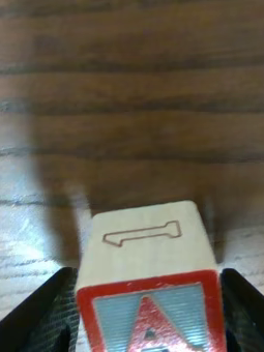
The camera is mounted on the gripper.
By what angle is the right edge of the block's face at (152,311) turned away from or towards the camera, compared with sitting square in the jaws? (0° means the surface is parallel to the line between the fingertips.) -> 1° away from the camera.
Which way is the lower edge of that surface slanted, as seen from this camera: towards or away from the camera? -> Away from the camera.
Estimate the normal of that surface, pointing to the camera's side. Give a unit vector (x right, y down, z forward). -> [-0.01, 0.30, -0.95]
